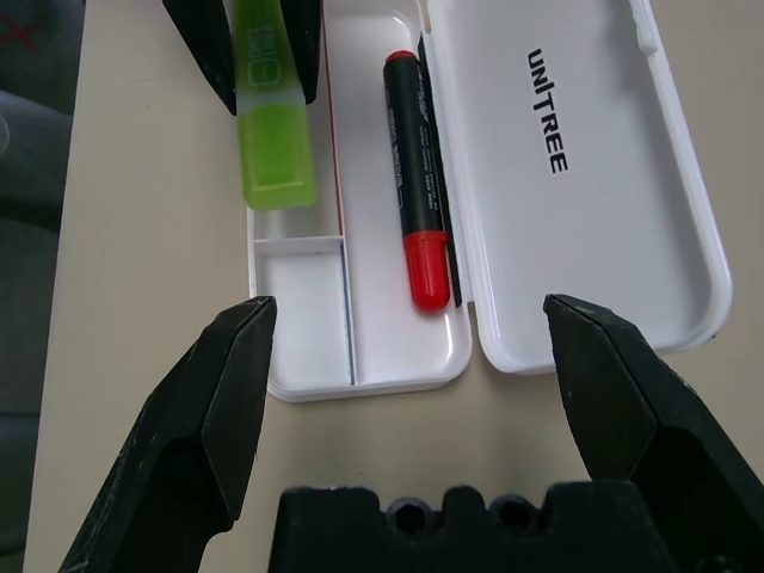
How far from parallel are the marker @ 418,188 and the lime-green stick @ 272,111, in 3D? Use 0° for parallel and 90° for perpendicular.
3 degrees
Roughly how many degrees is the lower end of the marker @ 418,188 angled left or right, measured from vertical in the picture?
8 degrees right
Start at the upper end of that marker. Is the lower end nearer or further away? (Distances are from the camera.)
nearer
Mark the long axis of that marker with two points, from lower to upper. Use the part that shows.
435,313 and 399,51
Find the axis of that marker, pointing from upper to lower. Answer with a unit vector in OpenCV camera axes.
(0.11, 0.97, -0.23)
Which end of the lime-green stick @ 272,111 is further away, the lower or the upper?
upper
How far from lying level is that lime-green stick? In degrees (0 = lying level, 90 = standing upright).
0 degrees
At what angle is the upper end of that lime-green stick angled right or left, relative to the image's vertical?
6 degrees left
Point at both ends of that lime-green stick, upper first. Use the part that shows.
260,0 and 282,208
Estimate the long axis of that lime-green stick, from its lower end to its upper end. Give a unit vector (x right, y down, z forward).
(-0.15, -0.96, 0.25)
